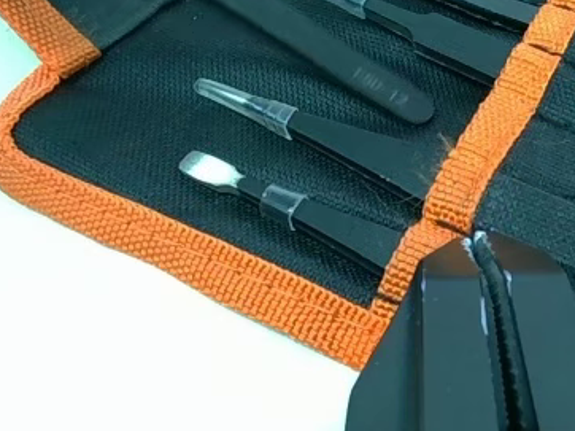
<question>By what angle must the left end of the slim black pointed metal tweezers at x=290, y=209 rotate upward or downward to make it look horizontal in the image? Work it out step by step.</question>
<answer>Ends: left x=182, y=159; right x=392, y=256
Result: Turn it down by 25°.</answer>
